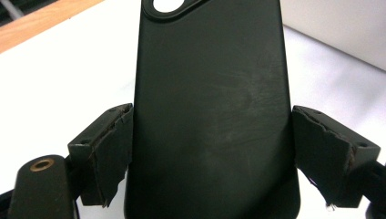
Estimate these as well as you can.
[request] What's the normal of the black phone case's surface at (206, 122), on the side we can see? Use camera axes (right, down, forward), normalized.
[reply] [-0.05, -0.18, -0.98]
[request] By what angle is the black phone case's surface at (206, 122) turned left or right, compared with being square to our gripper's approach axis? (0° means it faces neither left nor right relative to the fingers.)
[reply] left by 3°
